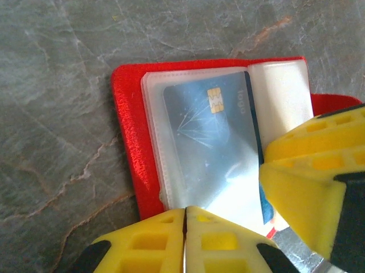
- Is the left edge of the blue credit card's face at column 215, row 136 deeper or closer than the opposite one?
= closer
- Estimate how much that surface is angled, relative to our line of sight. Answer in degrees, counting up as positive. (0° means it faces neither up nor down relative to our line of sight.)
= 1
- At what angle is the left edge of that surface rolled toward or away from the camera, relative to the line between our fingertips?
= toward by 35°
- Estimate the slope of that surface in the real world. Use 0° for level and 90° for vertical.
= 2°
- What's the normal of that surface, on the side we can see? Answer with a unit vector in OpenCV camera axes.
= (0.57, -0.01, -0.82)
